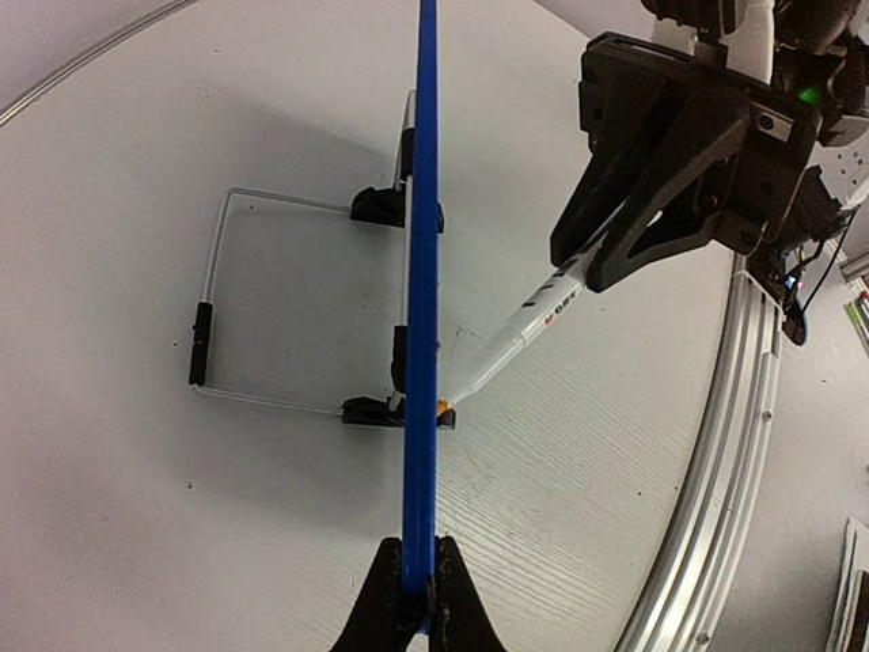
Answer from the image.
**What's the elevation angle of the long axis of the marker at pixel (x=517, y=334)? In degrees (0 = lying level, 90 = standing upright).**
15 degrees

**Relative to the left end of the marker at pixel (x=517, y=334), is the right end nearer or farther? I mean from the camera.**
Farther

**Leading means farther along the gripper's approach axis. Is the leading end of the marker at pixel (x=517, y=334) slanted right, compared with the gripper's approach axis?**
Yep

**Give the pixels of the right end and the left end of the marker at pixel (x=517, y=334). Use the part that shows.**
(x=595, y=253) and (x=436, y=412)

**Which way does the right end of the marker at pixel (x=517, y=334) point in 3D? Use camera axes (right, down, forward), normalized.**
x=0.72, y=-0.66, z=0.21

